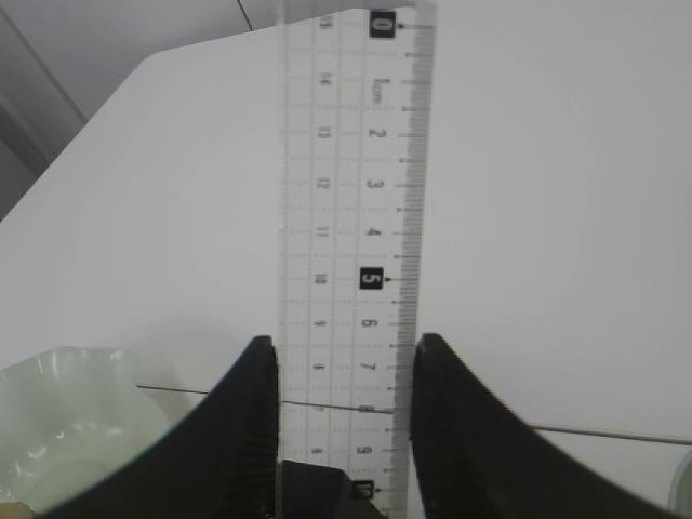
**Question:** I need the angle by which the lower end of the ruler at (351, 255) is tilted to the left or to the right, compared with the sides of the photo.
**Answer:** 0 degrees.

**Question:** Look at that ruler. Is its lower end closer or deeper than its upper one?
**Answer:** Deeper.

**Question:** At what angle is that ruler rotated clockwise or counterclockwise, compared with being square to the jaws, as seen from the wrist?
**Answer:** 0 degrees.

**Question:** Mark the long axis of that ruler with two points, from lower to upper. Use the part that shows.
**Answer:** (350, 518) and (353, 0)

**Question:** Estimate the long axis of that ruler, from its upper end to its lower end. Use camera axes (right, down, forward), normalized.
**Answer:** x=0.00, y=0.97, z=0.24

